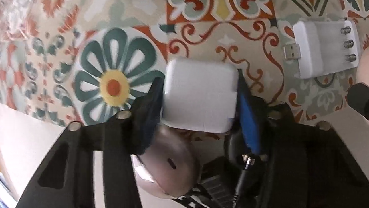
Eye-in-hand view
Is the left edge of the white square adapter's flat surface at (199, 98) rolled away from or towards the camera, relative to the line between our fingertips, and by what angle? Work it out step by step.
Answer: Normal (right, down, forward): (-0.08, 0.09, -0.99)
Line between the fingertips: (1.00, 0.02, -0.07)
Result: away by 1 degree
